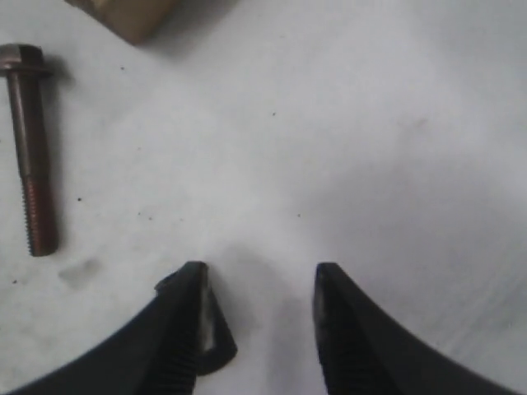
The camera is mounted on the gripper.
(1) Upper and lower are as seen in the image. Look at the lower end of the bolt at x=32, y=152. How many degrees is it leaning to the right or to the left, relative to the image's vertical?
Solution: 8 degrees right
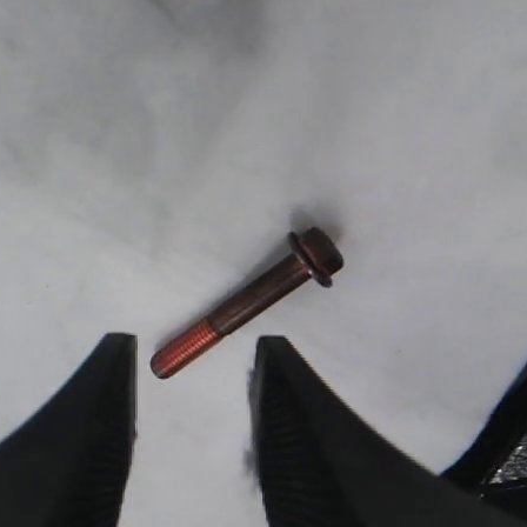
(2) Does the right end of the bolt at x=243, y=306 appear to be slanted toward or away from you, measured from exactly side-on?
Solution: Toward
